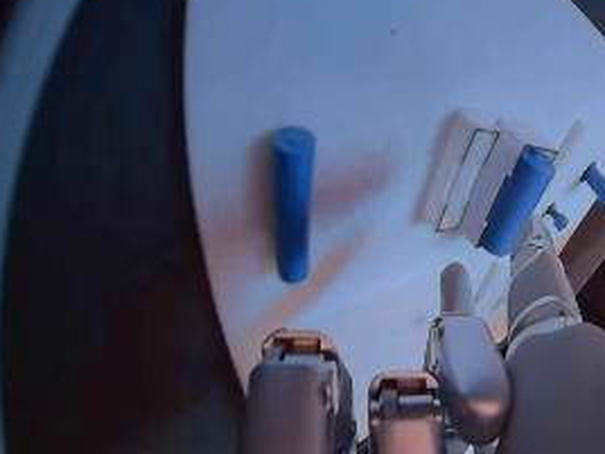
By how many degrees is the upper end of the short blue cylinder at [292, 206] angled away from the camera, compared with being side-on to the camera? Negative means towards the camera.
-37
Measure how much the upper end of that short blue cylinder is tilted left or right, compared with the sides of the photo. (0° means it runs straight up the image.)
right by 1°
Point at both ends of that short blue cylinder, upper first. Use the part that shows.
[295, 127] and [293, 283]
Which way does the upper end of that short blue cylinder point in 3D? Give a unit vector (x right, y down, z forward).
x=0.00, y=-0.78, z=-0.63
